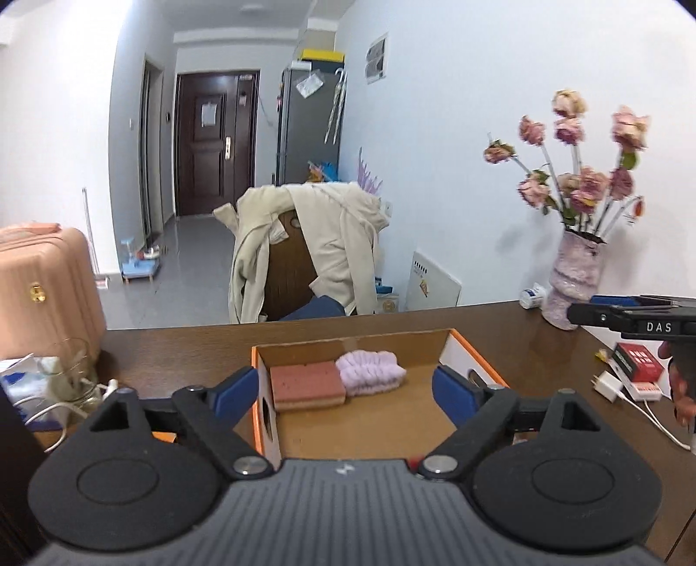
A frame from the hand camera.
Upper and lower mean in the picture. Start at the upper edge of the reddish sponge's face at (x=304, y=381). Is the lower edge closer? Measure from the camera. yes
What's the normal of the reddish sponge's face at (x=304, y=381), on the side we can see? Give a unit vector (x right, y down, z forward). (0.10, -0.89, -0.45)
